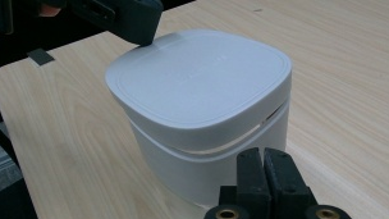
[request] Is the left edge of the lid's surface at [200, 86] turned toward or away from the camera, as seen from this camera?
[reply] Away.
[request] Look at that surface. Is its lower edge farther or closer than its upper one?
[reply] Closer.
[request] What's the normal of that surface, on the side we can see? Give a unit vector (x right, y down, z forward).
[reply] [-0.19, -0.78, -0.60]
